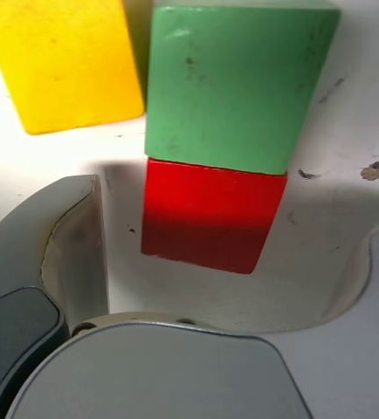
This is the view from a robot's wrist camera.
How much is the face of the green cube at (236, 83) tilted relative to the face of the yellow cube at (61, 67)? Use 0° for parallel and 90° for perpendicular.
7 deg
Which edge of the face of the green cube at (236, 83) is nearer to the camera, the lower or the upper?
upper
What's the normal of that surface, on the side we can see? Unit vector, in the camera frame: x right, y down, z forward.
[-0.10, 0.56, -0.82]
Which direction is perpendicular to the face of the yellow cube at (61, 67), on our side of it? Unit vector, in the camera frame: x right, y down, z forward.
[-0.02, 0.63, -0.78]
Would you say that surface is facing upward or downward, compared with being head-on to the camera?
down
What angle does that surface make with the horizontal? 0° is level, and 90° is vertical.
5 deg
